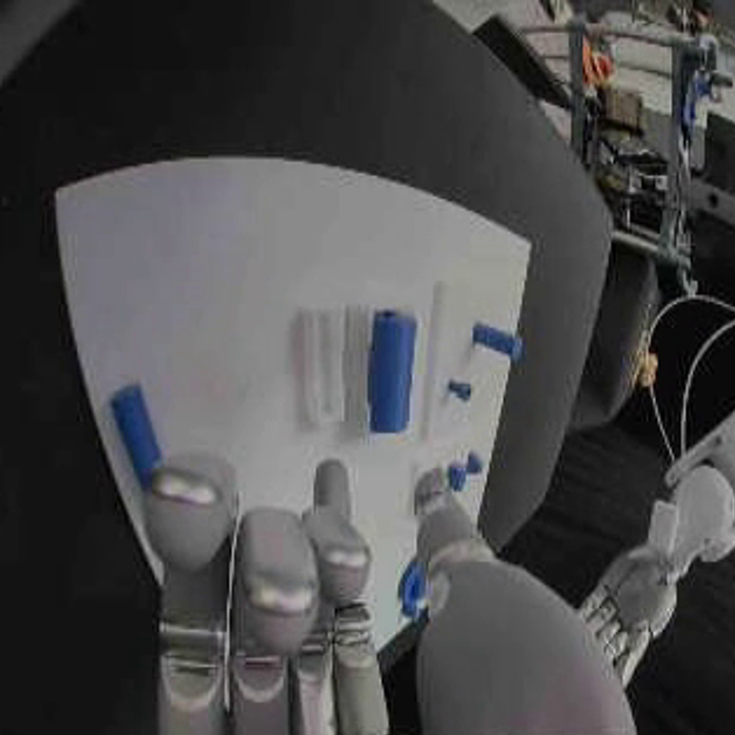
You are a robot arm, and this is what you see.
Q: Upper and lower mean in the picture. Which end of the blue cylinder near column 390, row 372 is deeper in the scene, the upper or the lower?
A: The lower end.
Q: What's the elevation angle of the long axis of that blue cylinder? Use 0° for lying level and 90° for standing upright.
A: 2°.
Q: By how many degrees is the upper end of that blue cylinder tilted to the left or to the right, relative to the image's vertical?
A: 4° to the right.
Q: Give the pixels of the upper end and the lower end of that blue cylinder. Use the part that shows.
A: column 395, row 310 and column 386, row 432
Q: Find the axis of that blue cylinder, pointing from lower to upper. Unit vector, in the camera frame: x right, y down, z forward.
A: (0.06, -0.98, -0.19)
